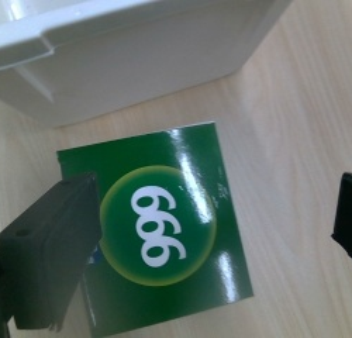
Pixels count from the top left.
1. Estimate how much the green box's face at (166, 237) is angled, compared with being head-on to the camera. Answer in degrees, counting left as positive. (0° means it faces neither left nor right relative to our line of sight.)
-2
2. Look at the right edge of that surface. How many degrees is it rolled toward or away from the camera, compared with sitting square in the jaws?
Away from the camera by 6 degrees.
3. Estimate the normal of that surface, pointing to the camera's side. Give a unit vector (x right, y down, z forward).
(0.07, -0.10, -0.99)
